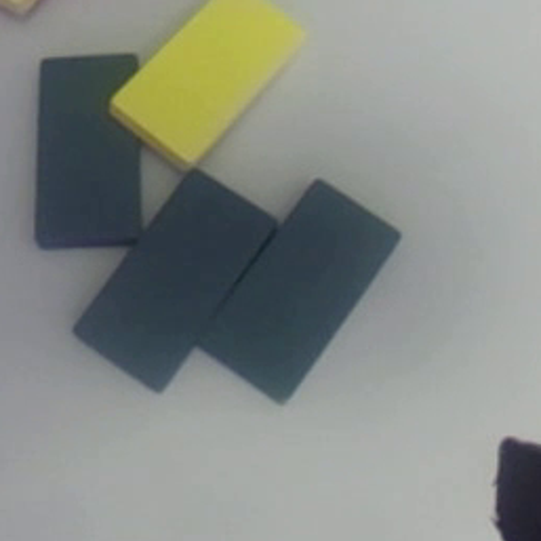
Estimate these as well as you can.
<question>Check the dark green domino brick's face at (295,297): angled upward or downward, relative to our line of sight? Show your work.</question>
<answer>Normal (right, down, forward): [0.04, -0.28, -0.96]
Result: upward</answer>
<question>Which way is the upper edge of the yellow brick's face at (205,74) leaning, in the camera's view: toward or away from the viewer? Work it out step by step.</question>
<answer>Normal (right, down, forward): [0.18, -0.28, -0.94]
Result: away from the viewer</answer>
